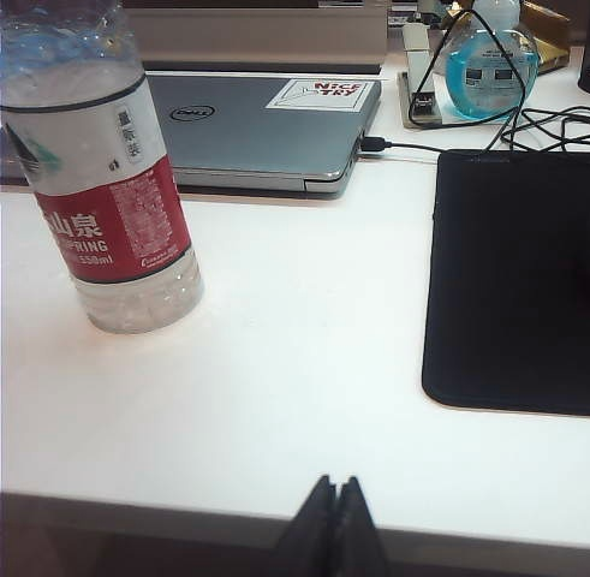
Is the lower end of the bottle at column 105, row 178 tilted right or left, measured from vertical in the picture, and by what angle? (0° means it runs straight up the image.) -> right by 18 deg
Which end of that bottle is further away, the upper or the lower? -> the lower end
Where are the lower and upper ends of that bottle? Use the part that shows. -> column 155, row 328 and column 50, row 3
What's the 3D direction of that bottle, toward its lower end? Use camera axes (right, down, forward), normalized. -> x=0.10, y=0.80, z=0.59
